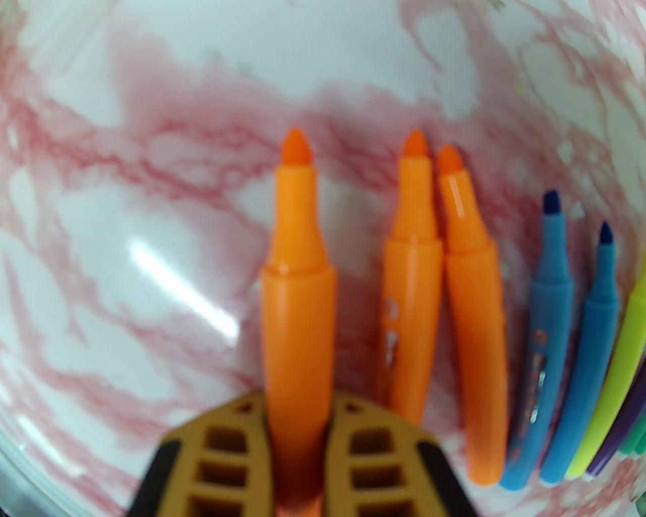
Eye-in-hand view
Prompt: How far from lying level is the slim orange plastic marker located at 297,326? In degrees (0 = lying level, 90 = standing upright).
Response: 2°.

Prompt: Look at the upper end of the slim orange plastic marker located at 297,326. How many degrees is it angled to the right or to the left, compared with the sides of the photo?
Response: 0°.

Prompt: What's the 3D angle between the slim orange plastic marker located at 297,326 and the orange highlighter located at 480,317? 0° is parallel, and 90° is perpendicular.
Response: 17°.

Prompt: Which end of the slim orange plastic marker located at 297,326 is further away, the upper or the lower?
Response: The lower end.

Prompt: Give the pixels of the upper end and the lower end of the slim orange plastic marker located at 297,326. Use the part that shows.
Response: 298,129 and 297,515

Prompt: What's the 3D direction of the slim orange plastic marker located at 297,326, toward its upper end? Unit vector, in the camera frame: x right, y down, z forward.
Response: (0.02, -0.99, -0.16)

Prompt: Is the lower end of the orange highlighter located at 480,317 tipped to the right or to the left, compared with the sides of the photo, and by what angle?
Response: To the right by 7°.

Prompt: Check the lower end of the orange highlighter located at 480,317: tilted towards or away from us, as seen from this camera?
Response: Away from us.

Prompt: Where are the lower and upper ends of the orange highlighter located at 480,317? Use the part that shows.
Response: 483,486 and 442,146

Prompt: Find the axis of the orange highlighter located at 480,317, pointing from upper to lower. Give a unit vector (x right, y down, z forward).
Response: (0.28, 0.95, 0.16)

